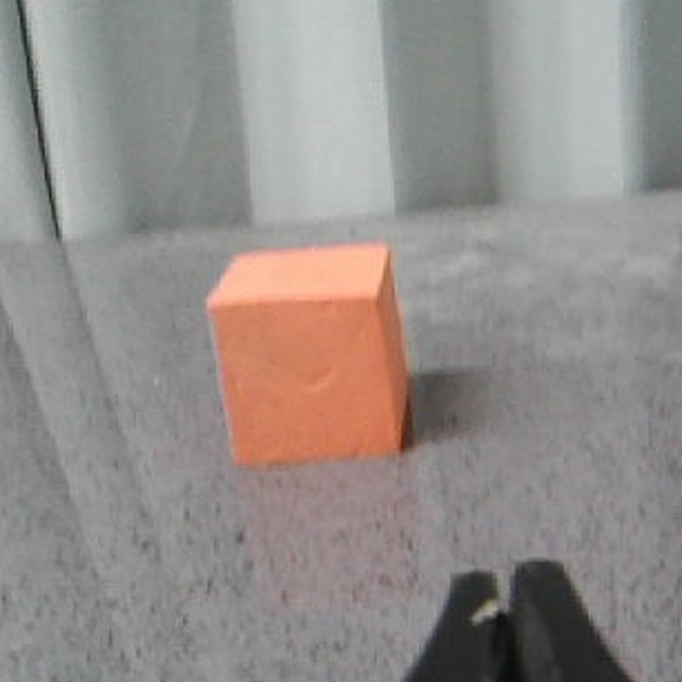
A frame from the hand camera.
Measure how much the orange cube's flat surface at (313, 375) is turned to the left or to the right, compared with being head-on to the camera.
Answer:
8 deg left.
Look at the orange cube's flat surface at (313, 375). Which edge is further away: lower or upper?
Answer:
Lower.
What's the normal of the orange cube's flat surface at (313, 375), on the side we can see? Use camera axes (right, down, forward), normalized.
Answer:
x=-0.10, y=0.34, z=-0.93
